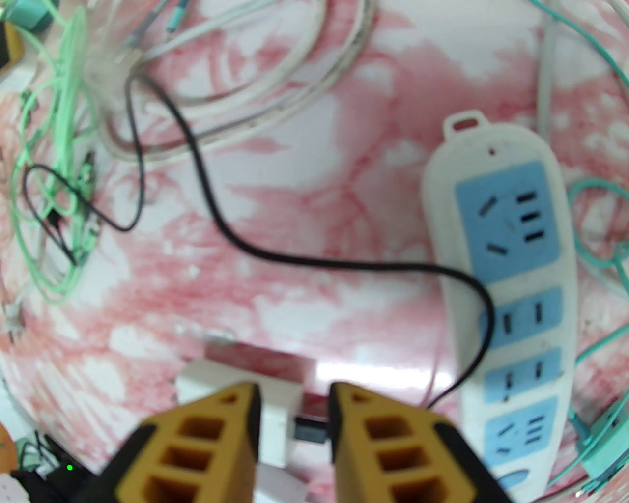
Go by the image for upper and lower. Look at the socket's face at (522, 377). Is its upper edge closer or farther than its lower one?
Closer.
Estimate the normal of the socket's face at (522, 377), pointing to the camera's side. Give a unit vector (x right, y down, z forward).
x=-0.31, y=0.17, z=-0.94
